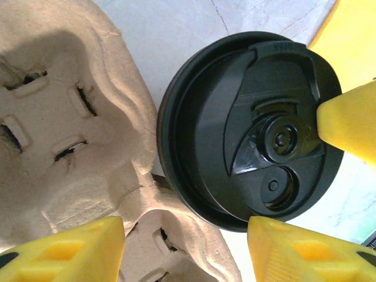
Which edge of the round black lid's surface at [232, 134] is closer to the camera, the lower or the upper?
Upper.
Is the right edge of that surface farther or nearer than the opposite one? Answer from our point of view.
Farther.
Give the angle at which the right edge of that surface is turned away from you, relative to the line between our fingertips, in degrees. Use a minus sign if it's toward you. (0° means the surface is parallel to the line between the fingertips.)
17
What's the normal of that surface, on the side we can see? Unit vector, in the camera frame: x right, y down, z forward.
(0.31, 0.15, -0.94)
